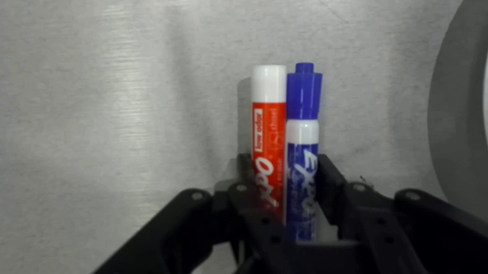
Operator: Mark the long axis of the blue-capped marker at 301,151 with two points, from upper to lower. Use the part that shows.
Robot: 304,62 and 298,242
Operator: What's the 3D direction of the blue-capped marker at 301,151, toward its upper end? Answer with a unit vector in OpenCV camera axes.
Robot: x=0.01, y=-0.99, z=-0.10
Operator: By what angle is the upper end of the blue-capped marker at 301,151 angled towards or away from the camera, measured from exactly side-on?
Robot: 9 degrees towards
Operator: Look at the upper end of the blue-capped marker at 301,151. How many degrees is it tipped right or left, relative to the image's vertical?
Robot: 2 degrees right
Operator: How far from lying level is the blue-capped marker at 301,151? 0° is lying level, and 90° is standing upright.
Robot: 4 degrees
